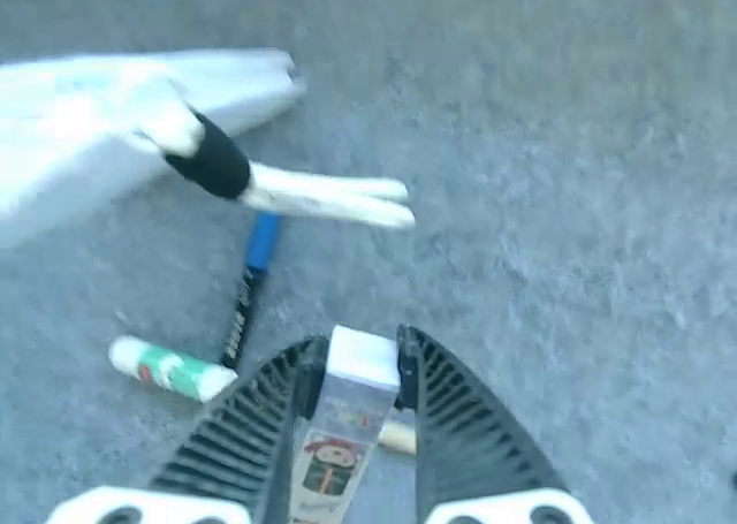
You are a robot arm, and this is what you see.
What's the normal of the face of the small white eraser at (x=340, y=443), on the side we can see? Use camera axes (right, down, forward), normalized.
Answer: x=-0.04, y=0.56, z=-0.83
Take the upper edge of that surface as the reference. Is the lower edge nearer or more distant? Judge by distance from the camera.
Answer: more distant
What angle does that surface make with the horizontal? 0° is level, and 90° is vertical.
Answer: 43°
